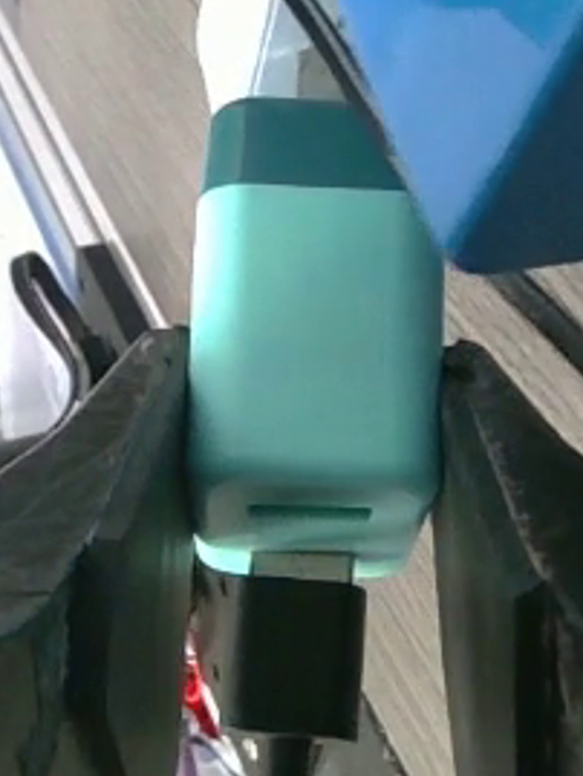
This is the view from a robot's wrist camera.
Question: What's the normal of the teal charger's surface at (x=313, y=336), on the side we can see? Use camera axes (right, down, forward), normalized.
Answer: x=0.03, y=-0.11, z=-0.99

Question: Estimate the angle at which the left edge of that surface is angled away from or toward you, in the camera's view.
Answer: toward me by 3 degrees

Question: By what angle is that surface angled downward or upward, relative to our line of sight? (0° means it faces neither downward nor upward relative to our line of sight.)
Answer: upward by 9 degrees

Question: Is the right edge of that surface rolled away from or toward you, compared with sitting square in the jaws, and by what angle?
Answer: away from me by 4 degrees

